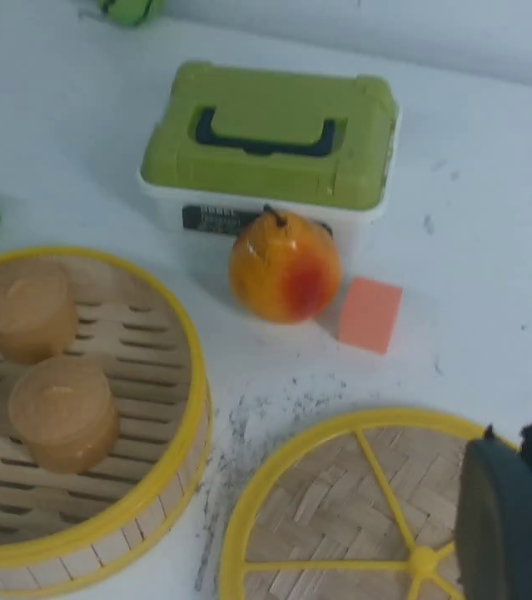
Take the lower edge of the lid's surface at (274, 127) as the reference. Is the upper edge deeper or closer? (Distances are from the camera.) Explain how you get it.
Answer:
Normal (right, down, forward): [-0.04, -0.59, -0.81]
Result: Deeper.
